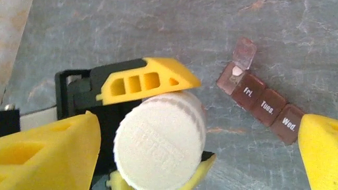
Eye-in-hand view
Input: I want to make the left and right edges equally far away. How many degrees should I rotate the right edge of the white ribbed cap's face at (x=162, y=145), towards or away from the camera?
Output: Turn it away from the camera by 7 deg.
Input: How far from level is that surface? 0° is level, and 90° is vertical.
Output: 29 deg.
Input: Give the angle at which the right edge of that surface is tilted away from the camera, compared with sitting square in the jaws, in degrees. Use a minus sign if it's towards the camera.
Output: 0
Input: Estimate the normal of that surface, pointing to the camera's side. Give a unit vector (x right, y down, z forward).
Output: [-0.10, -0.05, -0.99]
